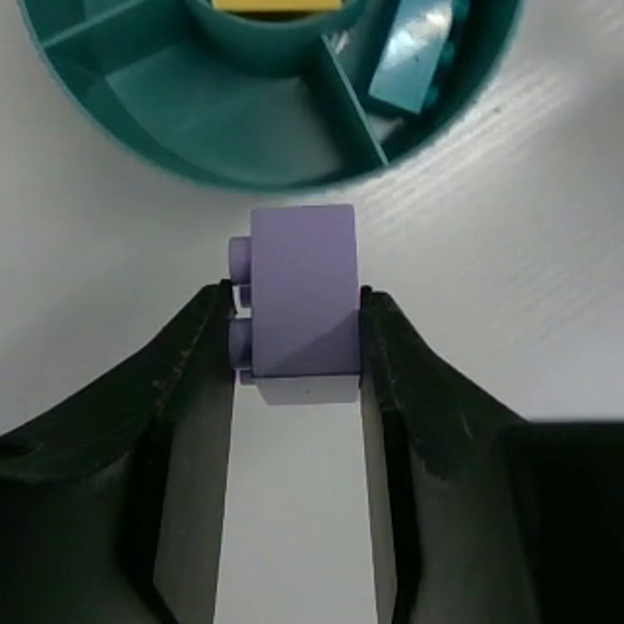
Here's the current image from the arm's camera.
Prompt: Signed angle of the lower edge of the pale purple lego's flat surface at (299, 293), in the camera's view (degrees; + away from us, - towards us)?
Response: -5

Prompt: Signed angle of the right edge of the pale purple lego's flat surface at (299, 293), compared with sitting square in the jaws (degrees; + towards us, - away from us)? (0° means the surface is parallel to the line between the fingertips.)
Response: -1

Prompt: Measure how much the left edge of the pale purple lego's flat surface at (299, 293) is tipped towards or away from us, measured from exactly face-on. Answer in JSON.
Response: {"direction": "away", "degrees": 2}

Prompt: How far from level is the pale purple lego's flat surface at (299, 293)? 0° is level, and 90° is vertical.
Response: 13 deg.

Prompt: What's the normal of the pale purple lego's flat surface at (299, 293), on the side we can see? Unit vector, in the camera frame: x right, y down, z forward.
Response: (-0.01, -0.07, -1.00)

